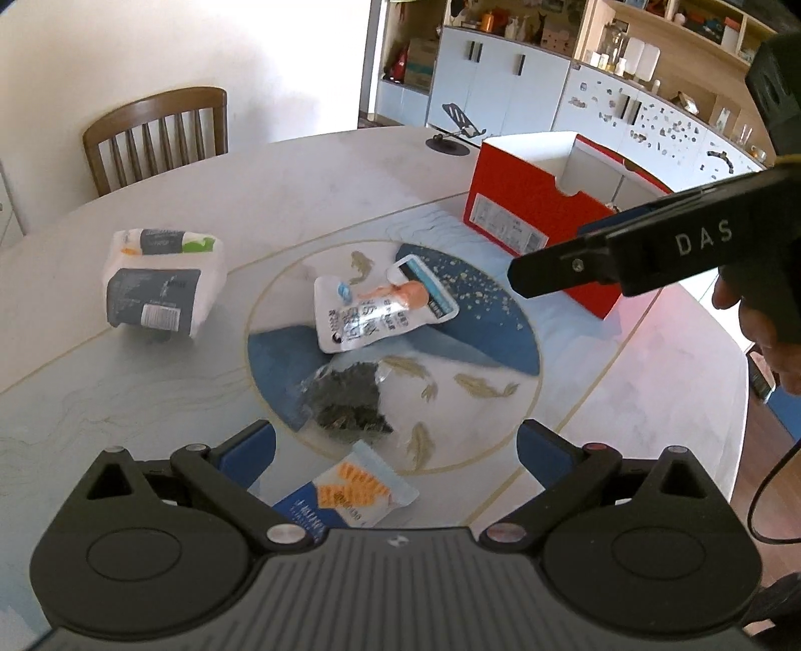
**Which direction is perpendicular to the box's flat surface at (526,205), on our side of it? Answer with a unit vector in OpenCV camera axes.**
(-0.71, 0.43, -0.55)

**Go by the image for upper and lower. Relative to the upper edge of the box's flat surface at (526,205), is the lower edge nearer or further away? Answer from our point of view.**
Further away

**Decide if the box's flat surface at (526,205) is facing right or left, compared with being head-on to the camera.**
Left

